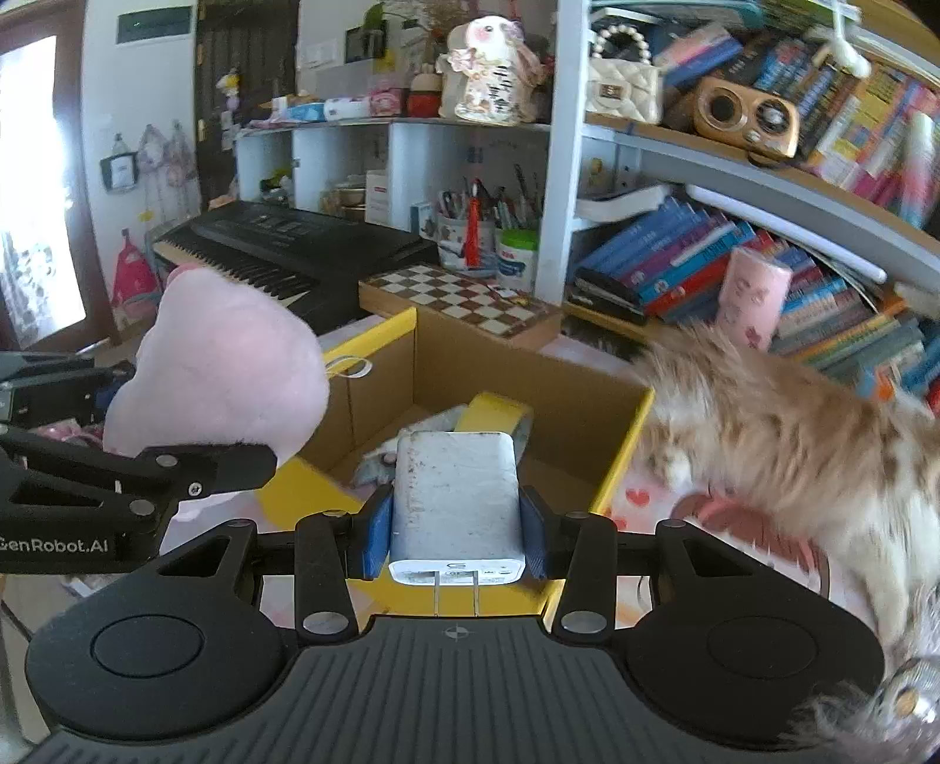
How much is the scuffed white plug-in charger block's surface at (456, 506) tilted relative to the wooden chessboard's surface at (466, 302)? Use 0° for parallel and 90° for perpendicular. 14 deg.
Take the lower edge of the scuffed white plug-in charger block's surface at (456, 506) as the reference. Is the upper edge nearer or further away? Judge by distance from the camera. Further away.
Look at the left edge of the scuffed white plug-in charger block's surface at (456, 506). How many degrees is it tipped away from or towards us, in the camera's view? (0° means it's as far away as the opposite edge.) 1 deg towards.
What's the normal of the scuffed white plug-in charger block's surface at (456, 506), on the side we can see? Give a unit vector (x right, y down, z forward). (0.04, -0.68, -0.73)
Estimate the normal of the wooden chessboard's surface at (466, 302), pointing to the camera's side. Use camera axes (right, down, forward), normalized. (0.06, -0.83, -0.55)
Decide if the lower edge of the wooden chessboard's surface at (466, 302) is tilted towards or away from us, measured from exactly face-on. Towards.
